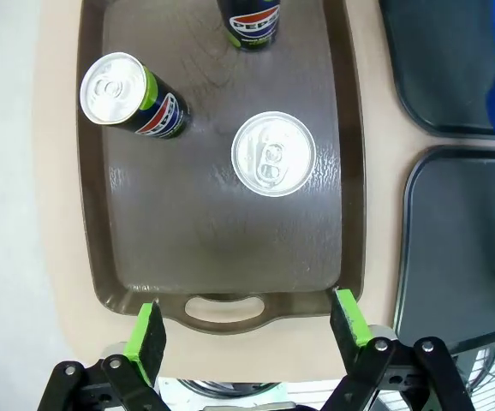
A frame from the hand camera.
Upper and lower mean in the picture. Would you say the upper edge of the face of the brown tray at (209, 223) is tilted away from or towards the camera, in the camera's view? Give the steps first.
Normal (right, down, forward): (-0.06, 0.14, -0.99)
Result: Towards the camera.
